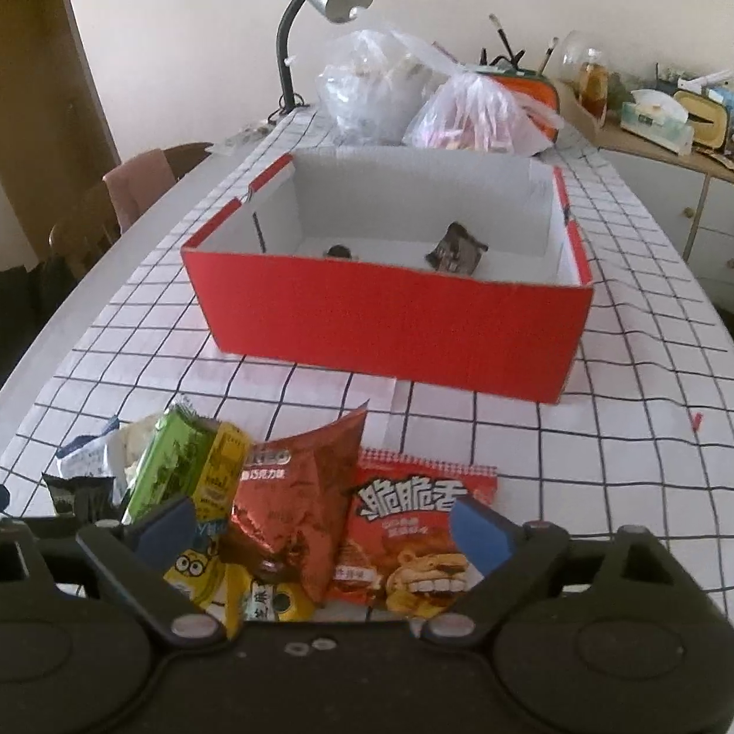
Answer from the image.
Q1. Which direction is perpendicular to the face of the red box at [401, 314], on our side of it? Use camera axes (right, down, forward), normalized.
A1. [-0.27, 0.76, -0.59]

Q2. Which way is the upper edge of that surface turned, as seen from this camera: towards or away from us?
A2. Towards.

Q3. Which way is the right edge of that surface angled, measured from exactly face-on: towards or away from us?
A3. Towards.

